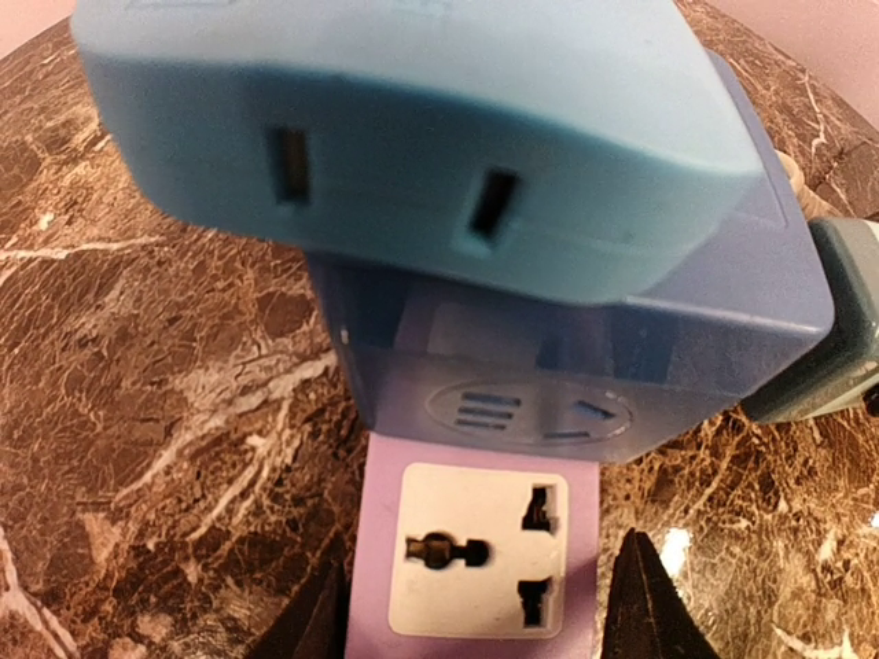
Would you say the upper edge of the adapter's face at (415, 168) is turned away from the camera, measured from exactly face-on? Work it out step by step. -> Normal (right, down, forward): [-0.11, 0.83, -0.55]
Result: nope
